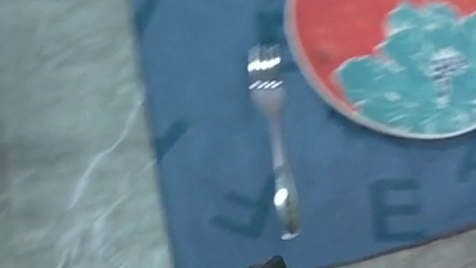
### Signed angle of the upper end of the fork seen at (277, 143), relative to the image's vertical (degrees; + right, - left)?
-10

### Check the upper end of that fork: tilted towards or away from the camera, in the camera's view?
Away from the camera

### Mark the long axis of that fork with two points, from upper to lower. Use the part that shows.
(259, 45) and (294, 238)

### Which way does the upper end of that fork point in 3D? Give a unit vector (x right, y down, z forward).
[-0.12, -0.90, 0.41]

